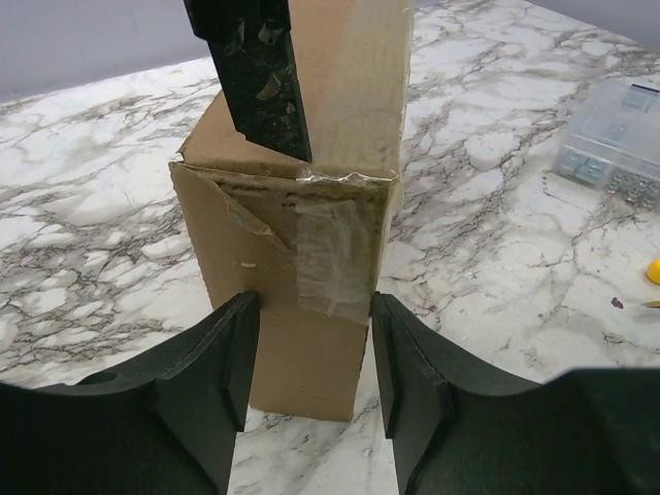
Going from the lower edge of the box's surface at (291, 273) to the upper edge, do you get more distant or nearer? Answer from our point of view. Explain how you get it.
Normal (right, down, forward): x=-0.14, y=0.73, z=-0.67
Result: Nearer.
